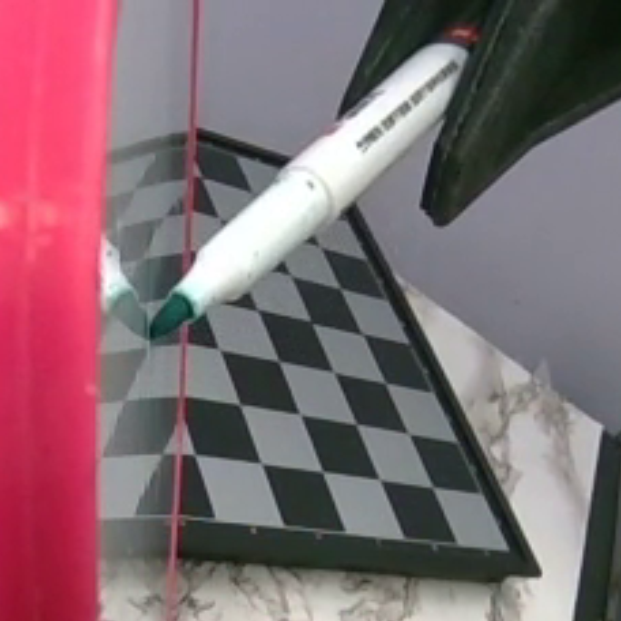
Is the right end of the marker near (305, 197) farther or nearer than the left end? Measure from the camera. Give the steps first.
Ends: right (479, 37); left (152, 338)
Axis, left to right (right, down, forward): (0.51, -0.50, 0.70)
Result: farther
